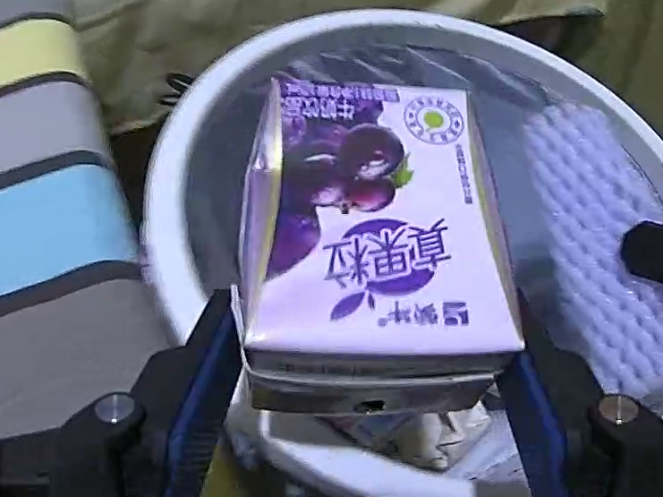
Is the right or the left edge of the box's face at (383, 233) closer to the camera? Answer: left
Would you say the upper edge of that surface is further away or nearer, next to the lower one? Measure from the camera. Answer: further away
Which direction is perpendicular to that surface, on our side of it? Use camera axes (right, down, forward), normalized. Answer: (0.08, -0.54, -0.84)
